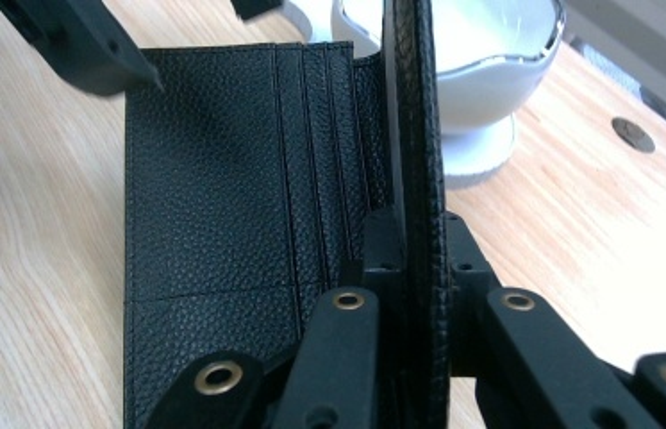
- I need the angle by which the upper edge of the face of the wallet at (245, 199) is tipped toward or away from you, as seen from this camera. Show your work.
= Normal (right, down, forward): (0.01, -0.19, -0.98)
Result: 14° away from me
